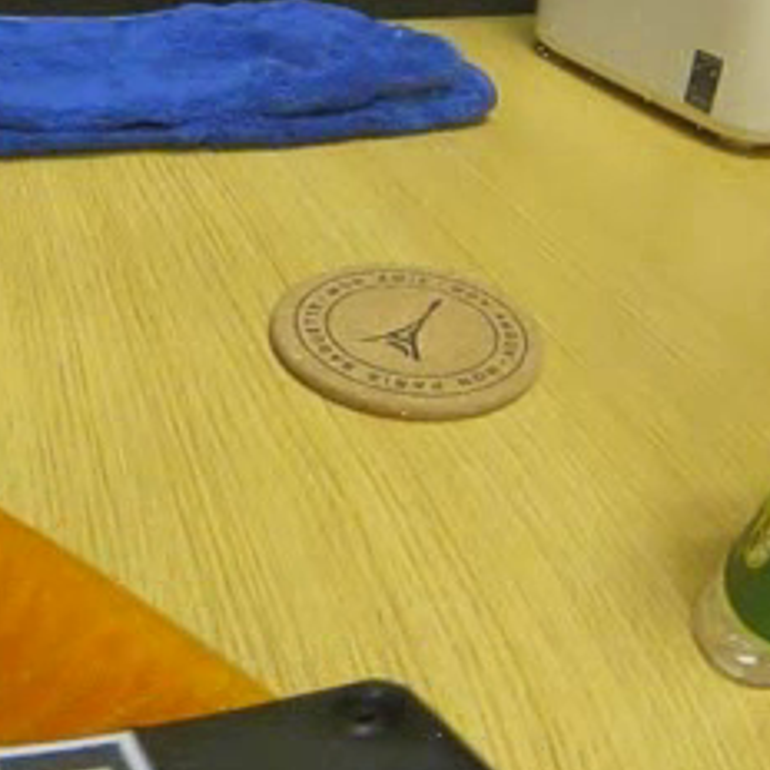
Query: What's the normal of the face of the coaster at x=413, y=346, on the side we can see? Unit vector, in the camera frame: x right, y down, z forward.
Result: (0.18, -0.80, -0.57)
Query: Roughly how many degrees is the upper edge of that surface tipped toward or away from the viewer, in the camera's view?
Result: away from the viewer by 57°
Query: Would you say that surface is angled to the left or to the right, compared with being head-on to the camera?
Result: to the right
